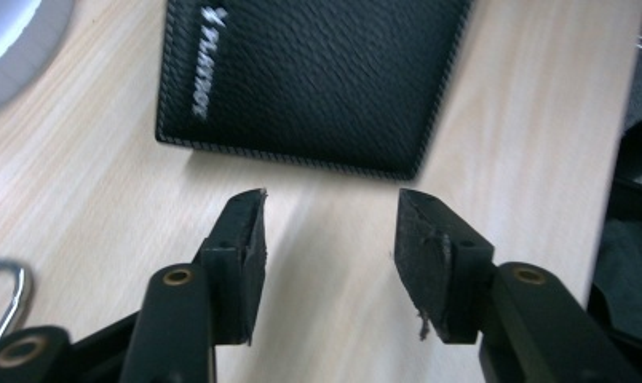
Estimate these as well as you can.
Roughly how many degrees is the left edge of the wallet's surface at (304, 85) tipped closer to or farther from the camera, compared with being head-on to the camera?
7° closer

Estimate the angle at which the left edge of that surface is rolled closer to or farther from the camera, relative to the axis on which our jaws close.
7° closer

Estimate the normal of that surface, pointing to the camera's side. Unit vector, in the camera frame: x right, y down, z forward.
(0.18, 0.27, -0.95)

